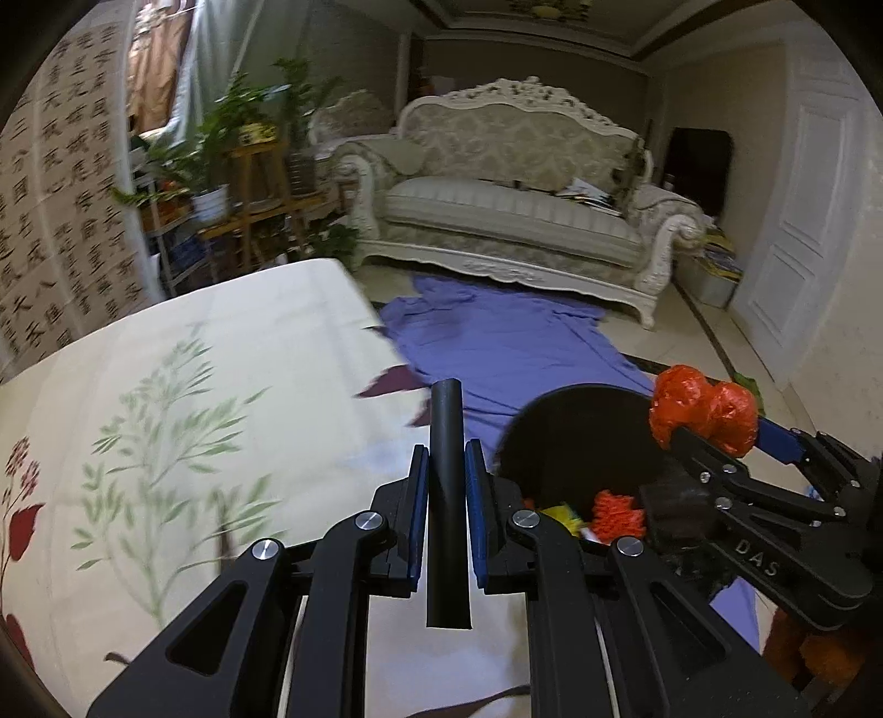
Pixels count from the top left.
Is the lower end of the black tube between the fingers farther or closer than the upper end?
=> Closer
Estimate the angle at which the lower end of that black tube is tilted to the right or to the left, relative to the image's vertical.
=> 0°
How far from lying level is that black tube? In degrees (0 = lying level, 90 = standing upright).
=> 10°
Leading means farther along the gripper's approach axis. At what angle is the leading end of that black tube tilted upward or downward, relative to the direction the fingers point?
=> Up by 38°
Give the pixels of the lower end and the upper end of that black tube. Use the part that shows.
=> (447, 628) and (445, 379)
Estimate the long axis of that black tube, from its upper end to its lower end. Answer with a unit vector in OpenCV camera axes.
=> [0.00, 0.78, -0.63]
